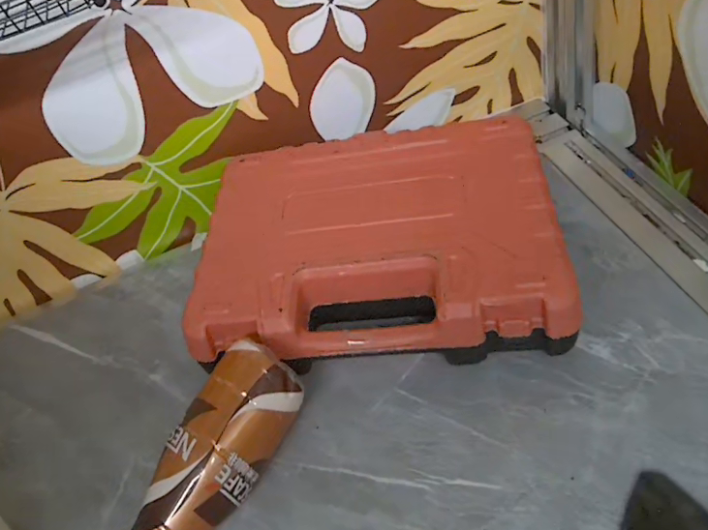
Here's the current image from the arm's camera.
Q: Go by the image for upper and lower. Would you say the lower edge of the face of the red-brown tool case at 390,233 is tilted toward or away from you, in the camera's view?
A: toward me
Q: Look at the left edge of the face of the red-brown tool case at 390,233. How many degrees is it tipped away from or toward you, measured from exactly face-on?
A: 12° away from me
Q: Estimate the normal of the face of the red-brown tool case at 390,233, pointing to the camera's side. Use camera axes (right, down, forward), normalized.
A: [-0.18, -0.66, -0.73]
